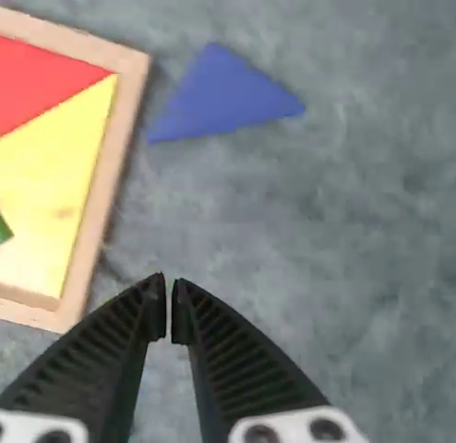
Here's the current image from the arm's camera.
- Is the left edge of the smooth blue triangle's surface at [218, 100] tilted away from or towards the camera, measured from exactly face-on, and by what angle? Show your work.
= Normal (right, down, forward): [0.08, 0.14, -0.99]
Result: towards the camera by 3 degrees
